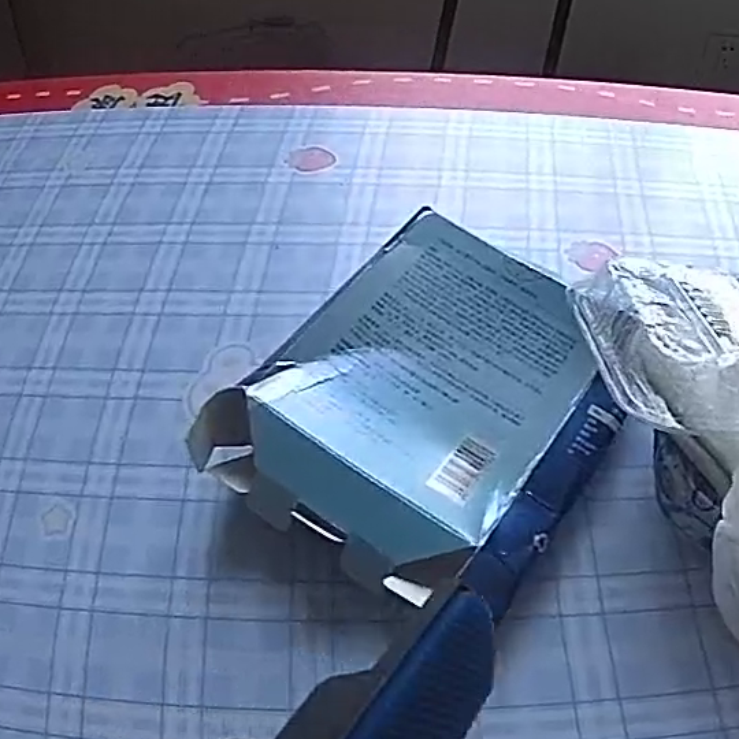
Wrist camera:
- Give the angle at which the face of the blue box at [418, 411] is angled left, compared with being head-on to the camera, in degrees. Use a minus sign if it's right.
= -6
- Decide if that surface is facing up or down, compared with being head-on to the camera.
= Up
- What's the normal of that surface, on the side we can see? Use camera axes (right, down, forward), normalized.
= x=0.05, y=-0.60, z=-0.80
